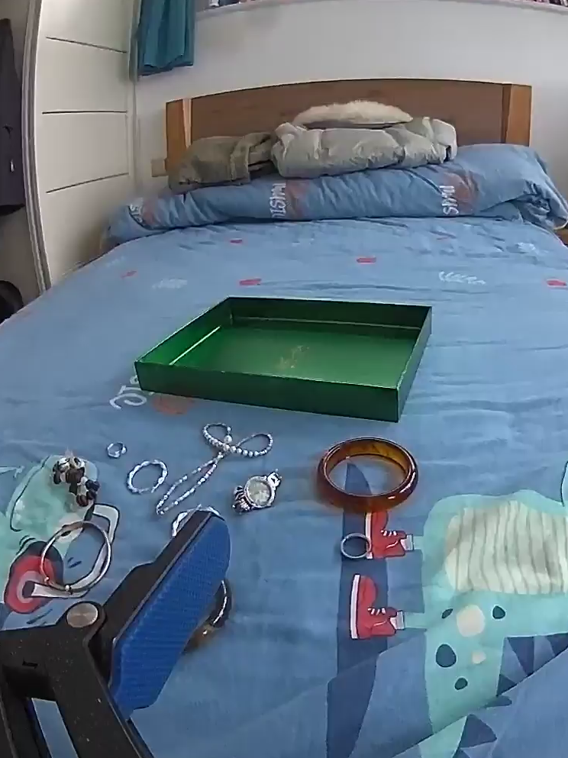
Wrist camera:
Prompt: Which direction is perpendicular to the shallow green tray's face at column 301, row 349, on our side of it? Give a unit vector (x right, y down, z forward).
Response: (-0.11, -0.87, -0.47)

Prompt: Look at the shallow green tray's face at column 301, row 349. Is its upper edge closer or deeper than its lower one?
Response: deeper

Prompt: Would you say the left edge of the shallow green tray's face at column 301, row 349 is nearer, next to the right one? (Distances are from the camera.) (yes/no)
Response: no

